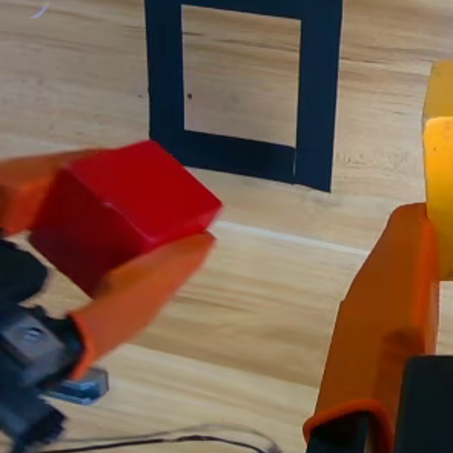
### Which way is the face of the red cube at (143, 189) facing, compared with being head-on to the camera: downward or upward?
up

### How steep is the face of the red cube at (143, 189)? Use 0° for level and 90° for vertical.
84 deg

